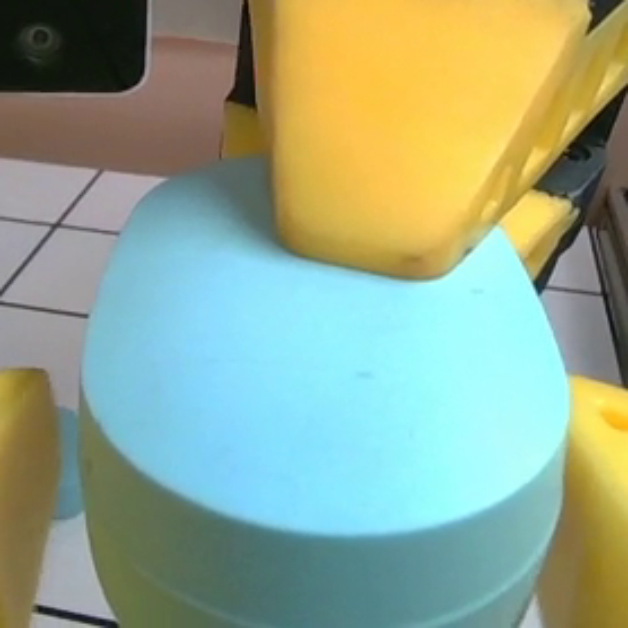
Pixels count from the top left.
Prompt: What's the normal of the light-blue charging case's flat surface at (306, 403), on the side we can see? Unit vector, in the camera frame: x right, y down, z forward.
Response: [0.08, -0.75, -0.66]

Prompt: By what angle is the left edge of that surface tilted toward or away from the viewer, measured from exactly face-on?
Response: 6 degrees toward the viewer.

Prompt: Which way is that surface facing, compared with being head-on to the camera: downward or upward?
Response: Upward.

